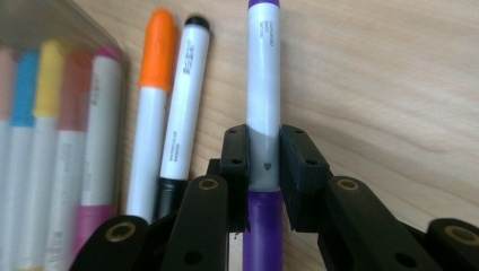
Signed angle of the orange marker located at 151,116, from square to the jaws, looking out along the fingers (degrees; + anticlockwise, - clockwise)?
-5
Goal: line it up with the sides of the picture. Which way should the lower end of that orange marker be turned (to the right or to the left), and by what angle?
Turn it 7 deg right
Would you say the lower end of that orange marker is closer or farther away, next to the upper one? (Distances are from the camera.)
Closer
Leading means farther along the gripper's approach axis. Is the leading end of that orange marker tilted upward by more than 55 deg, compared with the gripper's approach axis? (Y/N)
Y
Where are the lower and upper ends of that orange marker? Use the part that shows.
139,221 and 164,9
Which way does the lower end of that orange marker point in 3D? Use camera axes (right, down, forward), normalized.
(-0.08, 0.99, -0.10)
